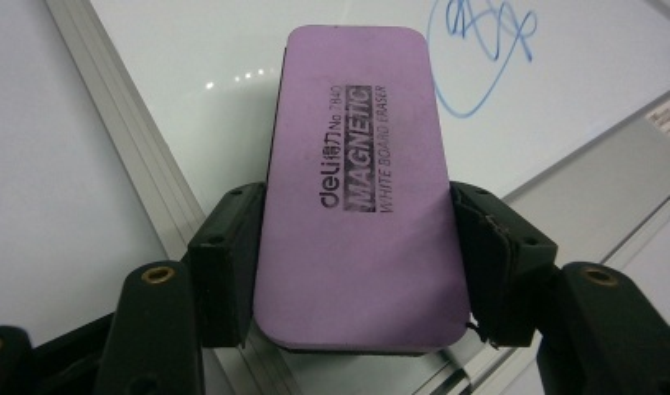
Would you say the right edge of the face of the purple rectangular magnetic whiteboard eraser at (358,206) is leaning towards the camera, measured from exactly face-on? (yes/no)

no

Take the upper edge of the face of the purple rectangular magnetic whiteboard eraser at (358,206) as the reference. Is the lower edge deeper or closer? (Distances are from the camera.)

closer

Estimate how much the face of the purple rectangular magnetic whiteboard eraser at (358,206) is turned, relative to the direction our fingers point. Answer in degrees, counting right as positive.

4

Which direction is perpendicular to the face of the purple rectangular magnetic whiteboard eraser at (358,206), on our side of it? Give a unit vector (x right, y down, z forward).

x=0.08, y=-0.43, z=-0.90

